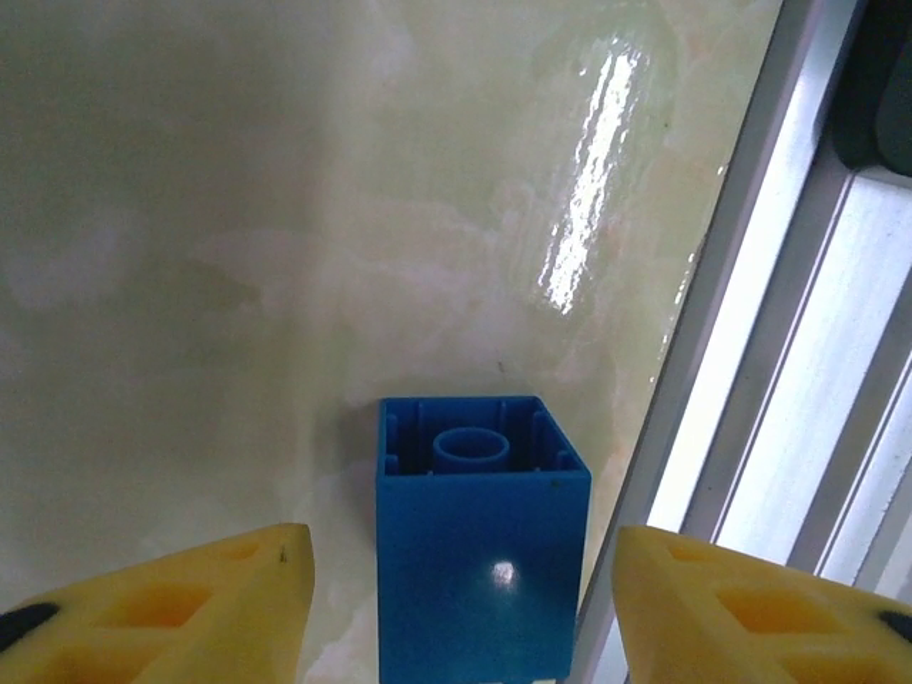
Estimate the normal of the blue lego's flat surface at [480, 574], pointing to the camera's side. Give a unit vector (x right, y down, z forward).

x=0.14, y=0.23, z=-0.96

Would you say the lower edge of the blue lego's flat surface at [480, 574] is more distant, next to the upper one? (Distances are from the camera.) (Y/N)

Y

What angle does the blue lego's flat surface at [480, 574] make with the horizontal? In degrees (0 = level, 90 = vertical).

3°.

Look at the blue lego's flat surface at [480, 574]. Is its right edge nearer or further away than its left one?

Further away.

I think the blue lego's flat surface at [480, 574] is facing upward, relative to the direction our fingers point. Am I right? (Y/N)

Y

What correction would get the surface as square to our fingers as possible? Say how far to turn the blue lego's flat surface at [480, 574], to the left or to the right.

Turn it 10° left.

